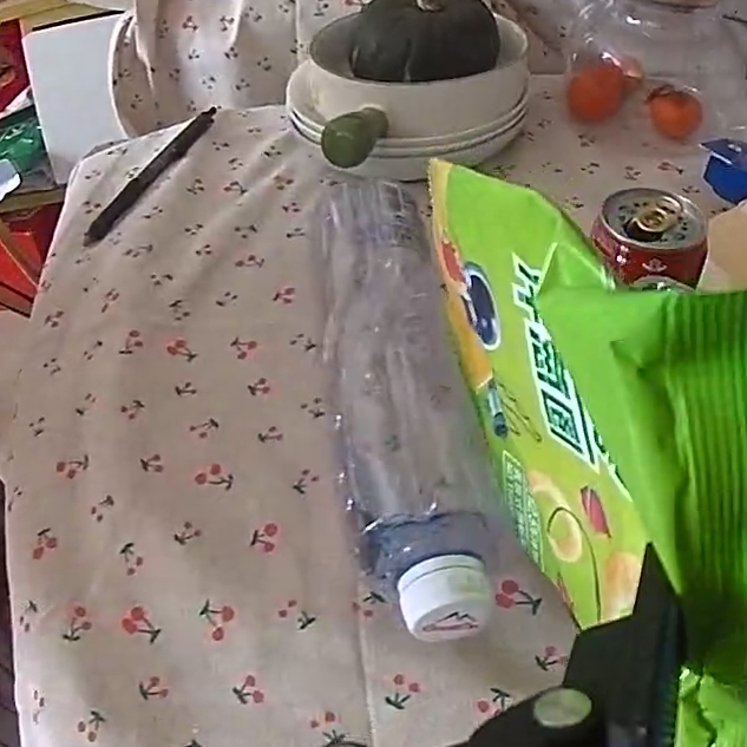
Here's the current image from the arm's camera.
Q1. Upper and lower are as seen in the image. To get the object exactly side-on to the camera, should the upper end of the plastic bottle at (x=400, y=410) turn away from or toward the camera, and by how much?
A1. turn it 41° toward the camera

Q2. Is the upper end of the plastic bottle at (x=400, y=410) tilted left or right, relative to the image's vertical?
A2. left

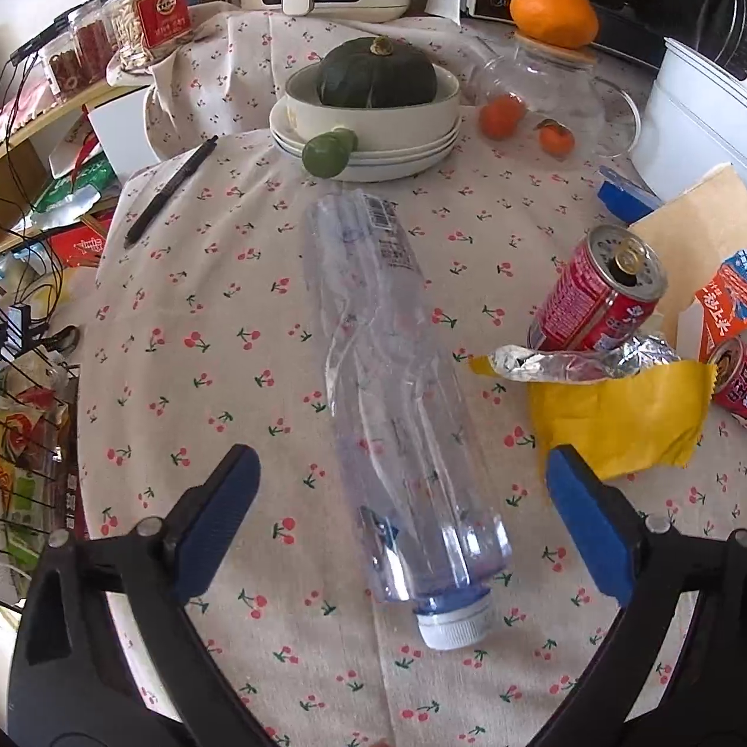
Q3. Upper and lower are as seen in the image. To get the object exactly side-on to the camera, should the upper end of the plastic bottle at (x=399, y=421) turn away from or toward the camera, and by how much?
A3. turn it 21° toward the camera

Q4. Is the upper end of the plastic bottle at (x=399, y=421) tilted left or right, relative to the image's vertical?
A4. left

